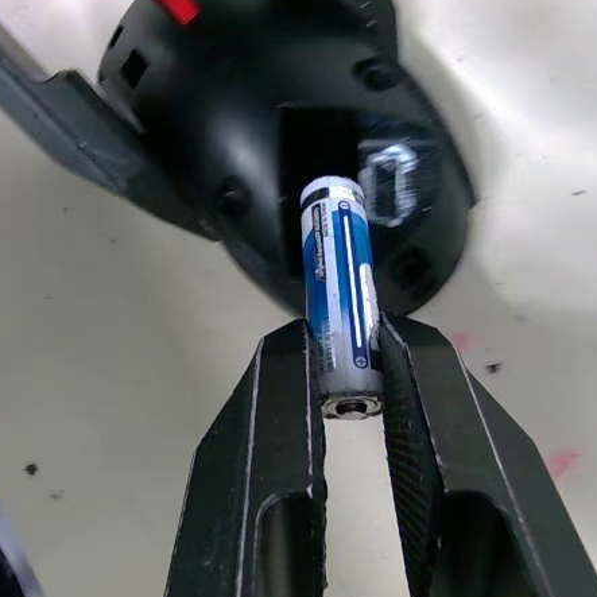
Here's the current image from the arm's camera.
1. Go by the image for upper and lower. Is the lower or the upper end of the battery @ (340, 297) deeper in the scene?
the upper end
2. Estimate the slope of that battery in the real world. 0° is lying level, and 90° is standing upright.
28°
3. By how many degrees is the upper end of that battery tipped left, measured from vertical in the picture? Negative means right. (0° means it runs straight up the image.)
6
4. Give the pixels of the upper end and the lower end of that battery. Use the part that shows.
(328, 176) and (352, 418)
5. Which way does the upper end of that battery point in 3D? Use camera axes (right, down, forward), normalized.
[-0.03, -0.81, 0.58]
